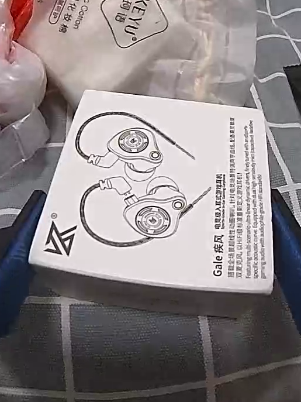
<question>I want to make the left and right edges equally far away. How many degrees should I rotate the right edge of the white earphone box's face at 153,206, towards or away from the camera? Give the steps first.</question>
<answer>Normal (right, down, forward): (0.00, -0.47, -0.88)
Result: 0 deg.</answer>
